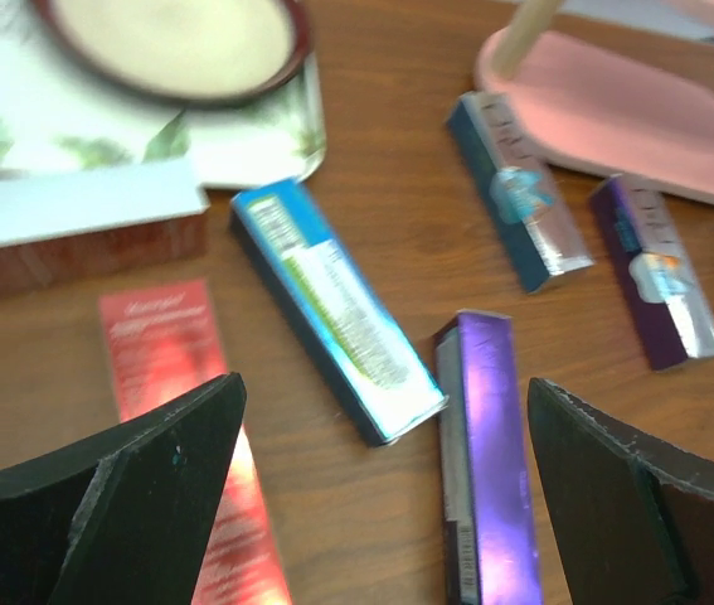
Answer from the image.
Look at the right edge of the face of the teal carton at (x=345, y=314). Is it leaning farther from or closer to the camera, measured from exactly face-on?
Farther from the camera.
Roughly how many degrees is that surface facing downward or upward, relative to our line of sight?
22° upward.
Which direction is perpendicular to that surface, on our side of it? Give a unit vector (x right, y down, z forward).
(0.26, -0.39, -0.88)
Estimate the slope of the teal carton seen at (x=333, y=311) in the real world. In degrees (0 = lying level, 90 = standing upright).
0°.
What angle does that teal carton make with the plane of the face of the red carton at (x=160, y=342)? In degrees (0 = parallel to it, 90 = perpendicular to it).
1°.
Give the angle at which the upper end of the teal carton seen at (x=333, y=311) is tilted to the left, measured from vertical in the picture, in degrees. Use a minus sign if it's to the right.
32
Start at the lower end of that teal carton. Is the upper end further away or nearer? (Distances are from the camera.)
Further away.
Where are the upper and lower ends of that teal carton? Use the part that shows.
(x=253, y=185) and (x=409, y=432)
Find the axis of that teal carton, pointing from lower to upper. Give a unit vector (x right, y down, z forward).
(-0.53, -0.83, 0.20)
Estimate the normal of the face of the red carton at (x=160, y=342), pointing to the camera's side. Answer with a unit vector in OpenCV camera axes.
(0.25, -0.39, -0.88)
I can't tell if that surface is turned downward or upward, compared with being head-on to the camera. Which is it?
Upward.
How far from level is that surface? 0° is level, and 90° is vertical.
1°.
